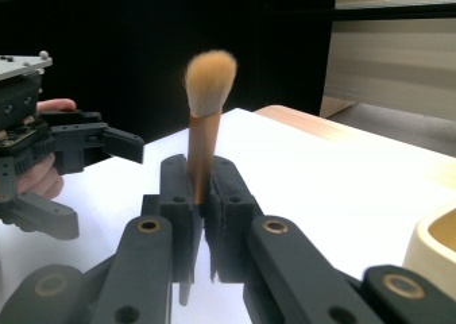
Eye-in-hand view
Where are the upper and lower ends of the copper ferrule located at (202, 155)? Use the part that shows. (206, 107) and (197, 203)
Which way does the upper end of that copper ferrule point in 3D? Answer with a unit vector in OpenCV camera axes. (0.12, -0.84, -0.53)
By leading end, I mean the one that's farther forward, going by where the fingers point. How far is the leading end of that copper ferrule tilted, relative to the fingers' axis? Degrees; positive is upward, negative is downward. -75
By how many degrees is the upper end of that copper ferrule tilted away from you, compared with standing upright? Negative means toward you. -2
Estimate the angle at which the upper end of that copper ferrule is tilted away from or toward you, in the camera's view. toward by 32 deg
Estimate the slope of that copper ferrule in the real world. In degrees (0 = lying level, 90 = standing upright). 78 deg
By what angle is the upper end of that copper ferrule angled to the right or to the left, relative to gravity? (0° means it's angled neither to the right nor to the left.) right by 12 deg
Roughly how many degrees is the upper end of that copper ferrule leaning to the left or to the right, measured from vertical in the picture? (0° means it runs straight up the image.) right by 5 deg
